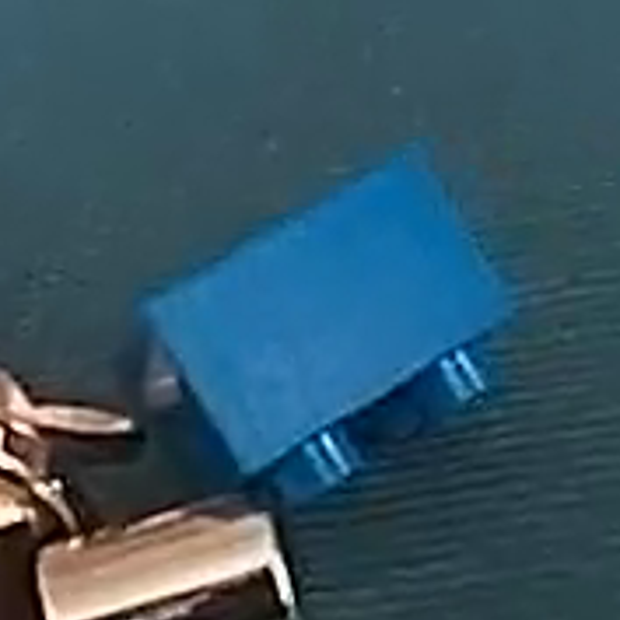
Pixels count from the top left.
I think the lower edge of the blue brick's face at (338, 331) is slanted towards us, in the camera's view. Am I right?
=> yes
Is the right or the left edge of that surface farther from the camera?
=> right
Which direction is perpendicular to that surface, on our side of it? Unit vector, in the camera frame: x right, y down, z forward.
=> x=0.14, y=-0.23, z=-0.96
